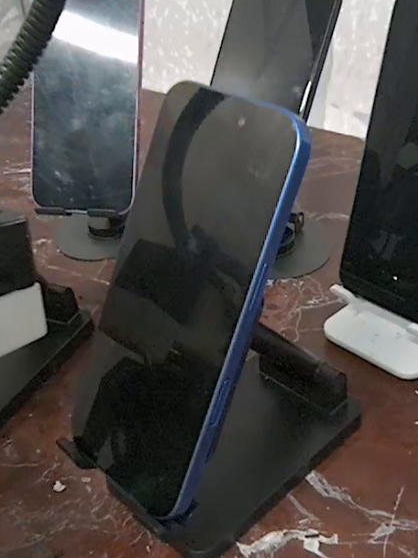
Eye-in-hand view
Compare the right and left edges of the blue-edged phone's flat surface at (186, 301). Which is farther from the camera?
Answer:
Left.
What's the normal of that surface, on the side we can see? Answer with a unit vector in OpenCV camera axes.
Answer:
[-0.67, -0.12, -0.74]
